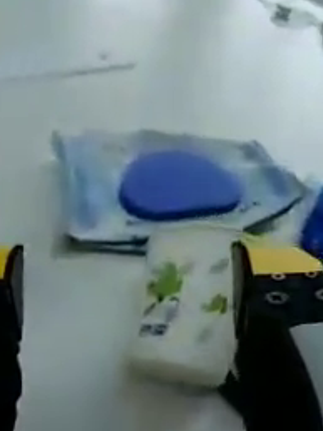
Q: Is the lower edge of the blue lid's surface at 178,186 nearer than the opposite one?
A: Yes
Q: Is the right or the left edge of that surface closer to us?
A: The left edge
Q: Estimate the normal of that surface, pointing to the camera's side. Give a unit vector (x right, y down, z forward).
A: [0.29, -0.61, -0.74]
